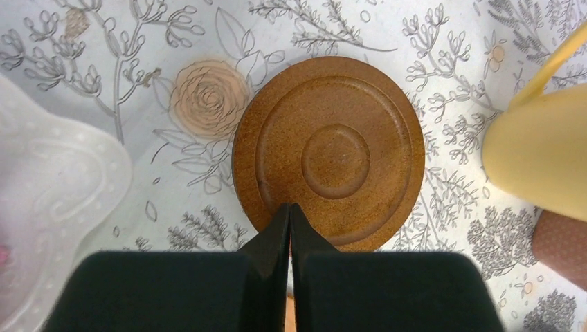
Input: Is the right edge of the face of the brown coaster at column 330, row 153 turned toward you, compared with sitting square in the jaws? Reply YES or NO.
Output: NO
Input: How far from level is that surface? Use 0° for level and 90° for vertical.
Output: 4°.
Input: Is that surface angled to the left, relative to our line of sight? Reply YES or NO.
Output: NO
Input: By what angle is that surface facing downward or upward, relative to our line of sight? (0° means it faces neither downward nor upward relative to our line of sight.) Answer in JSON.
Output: {"direction": "down", "degrees": 3}
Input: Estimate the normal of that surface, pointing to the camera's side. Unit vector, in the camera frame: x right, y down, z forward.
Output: x=0.23, y=0.09, z=-0.97
